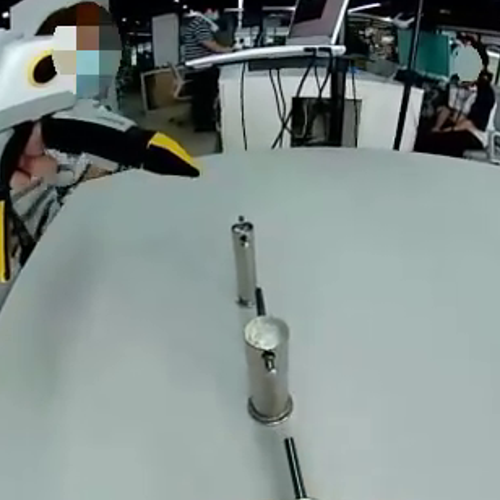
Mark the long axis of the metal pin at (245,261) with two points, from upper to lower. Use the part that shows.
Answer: (241,216) and (248,306)
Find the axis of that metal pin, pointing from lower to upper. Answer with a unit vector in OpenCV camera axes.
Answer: (-0.05, -0.82, -0.57)
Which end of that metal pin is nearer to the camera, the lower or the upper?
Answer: upper
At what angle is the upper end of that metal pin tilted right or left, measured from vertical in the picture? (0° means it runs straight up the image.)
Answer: left by 4 degrees
